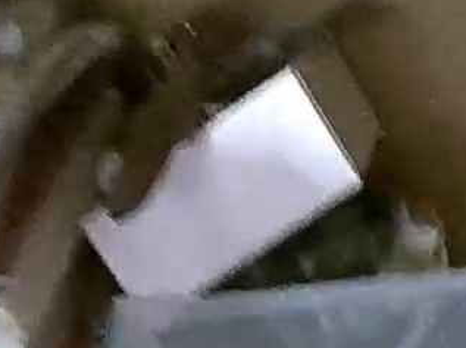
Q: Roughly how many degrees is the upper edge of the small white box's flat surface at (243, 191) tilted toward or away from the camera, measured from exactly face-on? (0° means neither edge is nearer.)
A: 18° toward.
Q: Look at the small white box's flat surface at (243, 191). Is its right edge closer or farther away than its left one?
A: Closer.
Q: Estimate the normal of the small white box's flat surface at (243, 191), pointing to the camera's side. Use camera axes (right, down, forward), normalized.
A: [-0.17, 0.28, -0.94]
